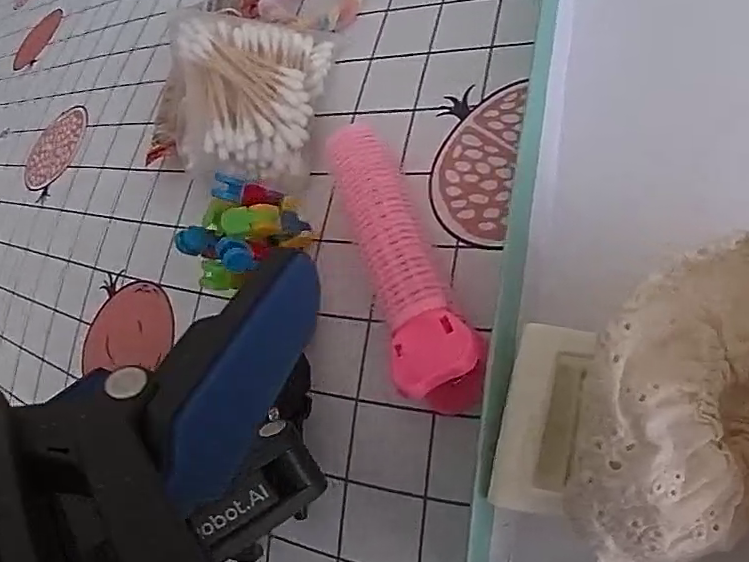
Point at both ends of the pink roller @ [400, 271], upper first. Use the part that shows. [349, 125] and [459, 413]
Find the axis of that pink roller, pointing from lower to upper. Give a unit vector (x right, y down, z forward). x=-0.27, y=-0.81, z=0.52
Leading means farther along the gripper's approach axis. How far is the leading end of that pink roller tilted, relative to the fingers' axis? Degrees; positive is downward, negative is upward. -29
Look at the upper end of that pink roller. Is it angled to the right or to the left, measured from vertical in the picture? To the left
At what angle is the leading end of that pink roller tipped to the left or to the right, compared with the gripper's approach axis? To the left by 30 deg
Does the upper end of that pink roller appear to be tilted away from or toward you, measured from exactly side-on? Away from me
